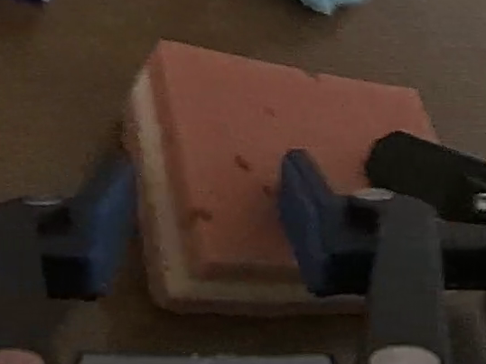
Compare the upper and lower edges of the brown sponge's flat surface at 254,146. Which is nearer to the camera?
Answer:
lower
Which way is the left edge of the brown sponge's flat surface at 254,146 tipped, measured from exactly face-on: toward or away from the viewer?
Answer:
toward
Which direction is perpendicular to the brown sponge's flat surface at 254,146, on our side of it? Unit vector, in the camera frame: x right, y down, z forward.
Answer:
(0.41, -0.52, -0.75)
